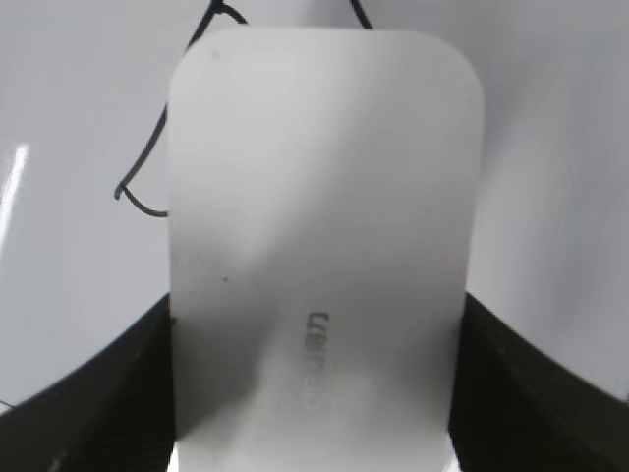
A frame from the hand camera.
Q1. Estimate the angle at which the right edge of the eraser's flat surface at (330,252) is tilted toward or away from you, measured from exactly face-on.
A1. Away by 2 degrees.

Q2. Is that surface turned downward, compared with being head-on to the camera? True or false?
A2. True.

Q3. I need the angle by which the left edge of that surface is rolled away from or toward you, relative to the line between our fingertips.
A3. Away by 1 degree.

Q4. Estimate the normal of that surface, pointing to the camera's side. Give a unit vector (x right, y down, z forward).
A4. [0.00, 0.23, -0.97]

